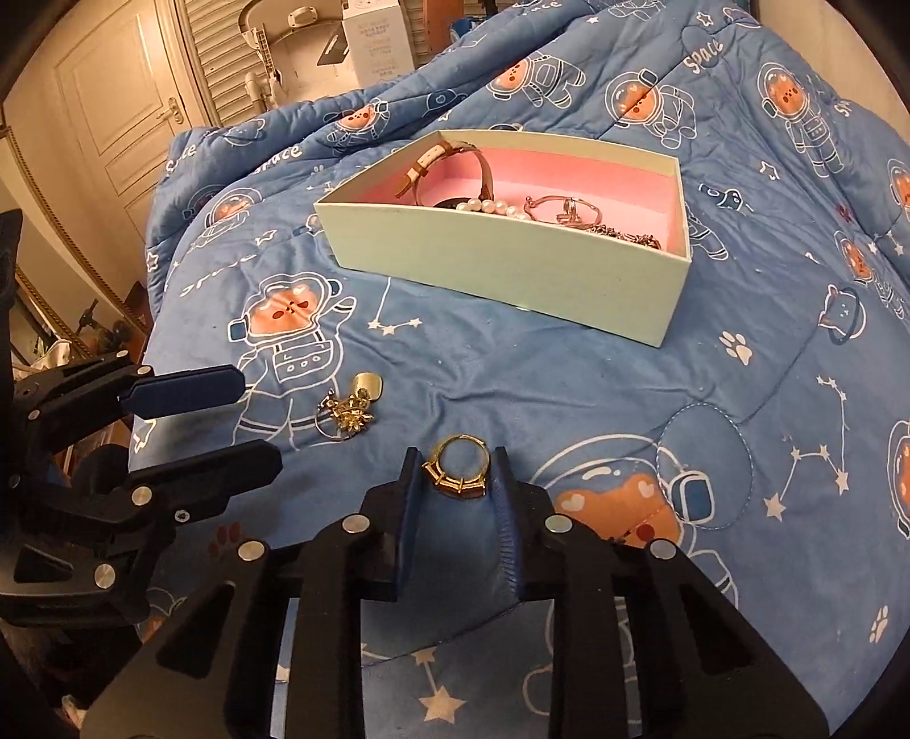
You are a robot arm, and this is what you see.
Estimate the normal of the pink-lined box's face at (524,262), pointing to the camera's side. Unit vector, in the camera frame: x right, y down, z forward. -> [-0.47, 0.73, -0.50]
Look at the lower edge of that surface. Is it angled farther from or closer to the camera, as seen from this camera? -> Farther from the camera.
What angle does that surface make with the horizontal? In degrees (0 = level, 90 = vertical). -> 89 deg.
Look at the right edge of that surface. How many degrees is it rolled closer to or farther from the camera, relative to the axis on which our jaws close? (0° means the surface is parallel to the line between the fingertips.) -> 28 deg closer to the camera.
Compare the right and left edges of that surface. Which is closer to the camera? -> The right edge.
